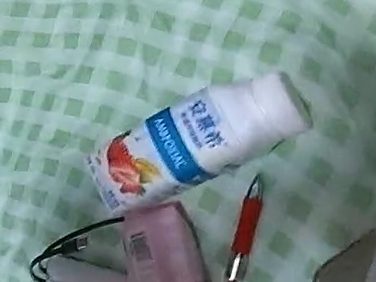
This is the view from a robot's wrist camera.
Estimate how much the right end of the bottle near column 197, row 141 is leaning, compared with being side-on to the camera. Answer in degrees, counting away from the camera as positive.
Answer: -19
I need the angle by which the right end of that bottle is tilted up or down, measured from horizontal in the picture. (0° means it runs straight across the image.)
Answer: up by 25°
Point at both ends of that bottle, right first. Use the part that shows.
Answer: column 300, row 98 and column 98, row 194
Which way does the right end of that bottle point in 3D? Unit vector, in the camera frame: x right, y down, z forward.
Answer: (0.83, -0.46, -0.33)
